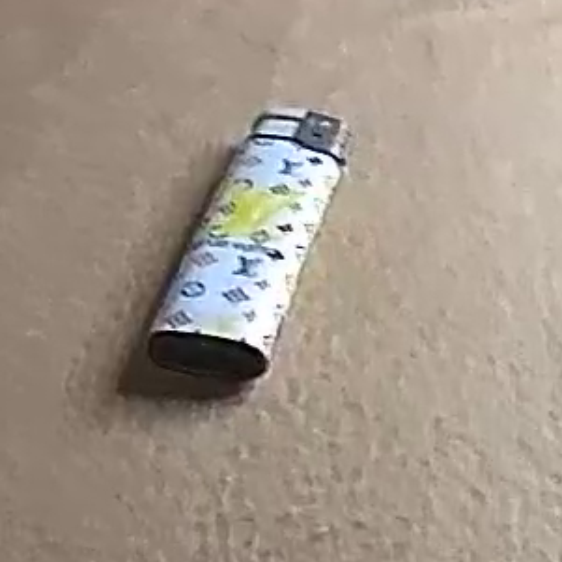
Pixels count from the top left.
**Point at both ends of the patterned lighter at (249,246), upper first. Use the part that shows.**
(315,110) and (190,384)

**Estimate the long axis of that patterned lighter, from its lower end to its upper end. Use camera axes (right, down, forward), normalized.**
(0.23, -0.61, 0.76)

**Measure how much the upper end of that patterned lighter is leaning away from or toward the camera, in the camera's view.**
51° away

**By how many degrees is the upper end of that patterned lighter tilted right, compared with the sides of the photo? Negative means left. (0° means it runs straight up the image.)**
25

